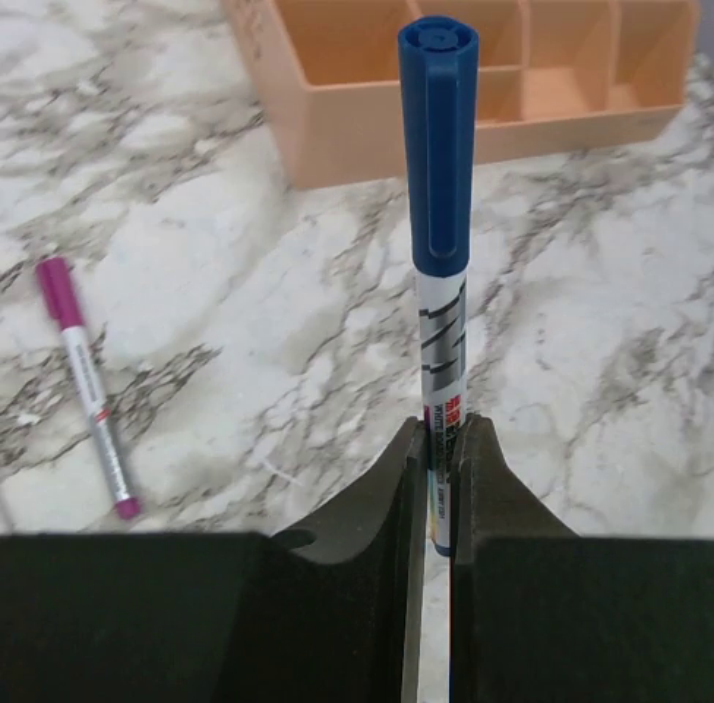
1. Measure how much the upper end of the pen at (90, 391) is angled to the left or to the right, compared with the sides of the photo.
17 deg left
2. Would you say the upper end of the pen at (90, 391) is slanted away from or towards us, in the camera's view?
away
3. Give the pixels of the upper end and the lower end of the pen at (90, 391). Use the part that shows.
(49, 258) and (130, 518)
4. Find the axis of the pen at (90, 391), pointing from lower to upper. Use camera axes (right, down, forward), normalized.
[-0.36, -0.90, 0.25]
